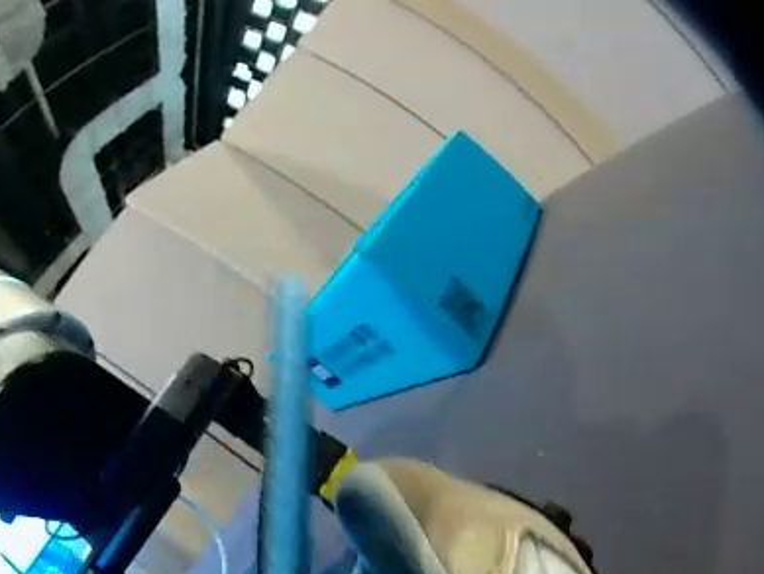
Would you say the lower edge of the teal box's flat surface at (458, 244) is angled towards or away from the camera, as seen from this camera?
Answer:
Towards the camera.
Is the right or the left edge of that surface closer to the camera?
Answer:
The left edge.
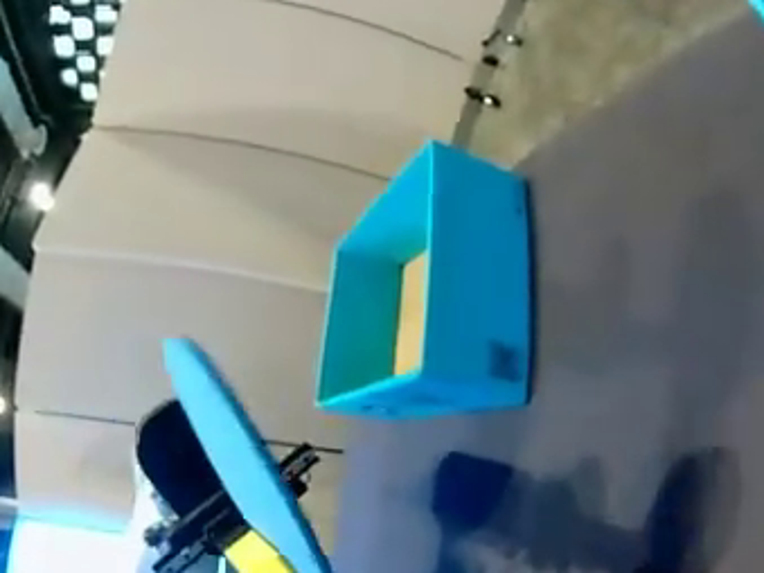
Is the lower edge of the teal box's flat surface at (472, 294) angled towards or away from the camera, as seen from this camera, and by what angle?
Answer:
20 degrees towards the camera.
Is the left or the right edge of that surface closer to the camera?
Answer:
The left edge.
